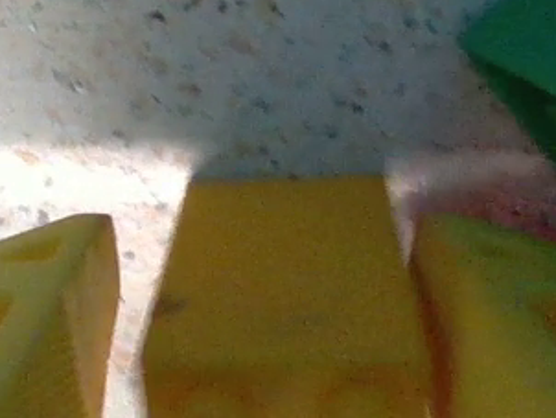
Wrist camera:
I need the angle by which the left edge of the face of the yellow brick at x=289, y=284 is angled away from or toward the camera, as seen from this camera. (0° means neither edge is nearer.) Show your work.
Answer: Normal (right, down, forward): [-0.04, -0.89, -0.45]
Result: 4° away
